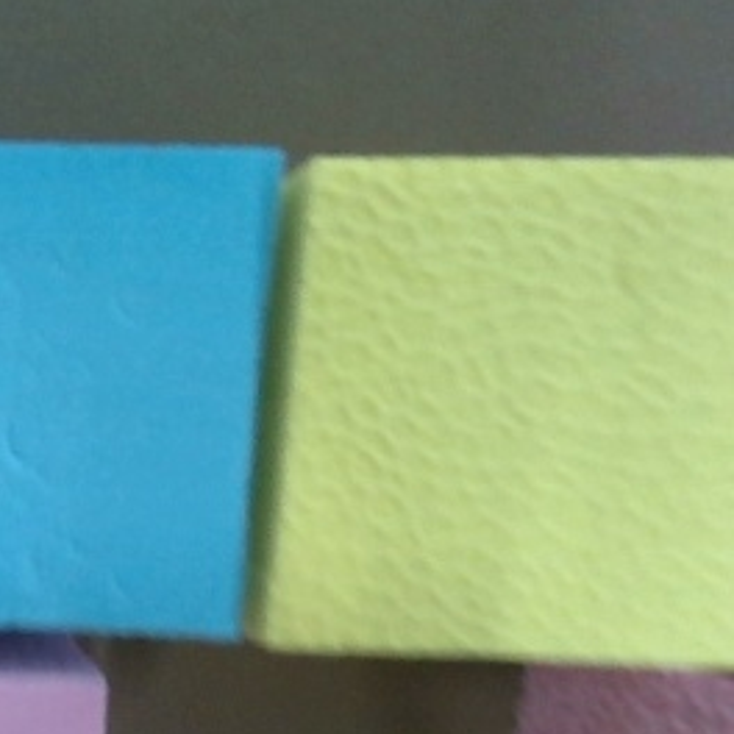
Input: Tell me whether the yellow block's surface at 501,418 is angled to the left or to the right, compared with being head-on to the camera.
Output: Right
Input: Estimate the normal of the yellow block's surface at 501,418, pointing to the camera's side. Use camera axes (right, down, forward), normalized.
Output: [0.37, -0.03, -0.93]
